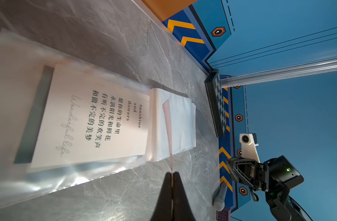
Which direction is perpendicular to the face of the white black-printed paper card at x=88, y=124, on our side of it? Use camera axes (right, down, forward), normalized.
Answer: x=0.80, y=-0.08, z=-0.59
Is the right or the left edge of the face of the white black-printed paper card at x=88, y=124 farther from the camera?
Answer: right
